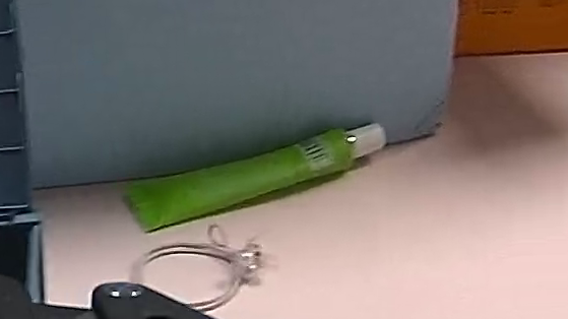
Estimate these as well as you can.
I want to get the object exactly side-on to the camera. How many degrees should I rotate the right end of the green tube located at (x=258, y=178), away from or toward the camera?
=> turn it 20° toward the camera
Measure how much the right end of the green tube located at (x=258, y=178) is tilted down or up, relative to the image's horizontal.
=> 17° up
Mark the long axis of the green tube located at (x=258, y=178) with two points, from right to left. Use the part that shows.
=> (x=385, y=137) and (x=127, y=214)
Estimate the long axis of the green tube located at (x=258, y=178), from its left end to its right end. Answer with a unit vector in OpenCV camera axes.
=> (0.90, -0.24, 0.37)
